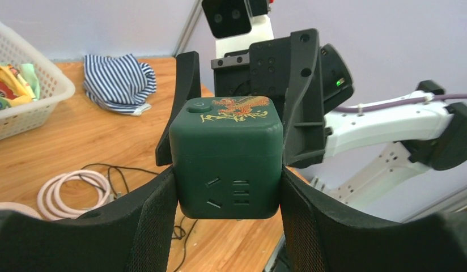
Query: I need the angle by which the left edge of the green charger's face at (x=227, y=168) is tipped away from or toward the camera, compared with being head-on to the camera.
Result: Away by 3°
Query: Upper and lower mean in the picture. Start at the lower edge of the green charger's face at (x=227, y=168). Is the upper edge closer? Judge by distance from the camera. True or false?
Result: True
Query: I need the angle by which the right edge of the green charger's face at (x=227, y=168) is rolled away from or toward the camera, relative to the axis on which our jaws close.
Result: Toward by 1°
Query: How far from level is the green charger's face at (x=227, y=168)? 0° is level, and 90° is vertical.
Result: 74°
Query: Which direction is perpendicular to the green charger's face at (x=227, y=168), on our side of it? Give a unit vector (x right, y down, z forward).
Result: (-0.02, 0.33, -0.94)
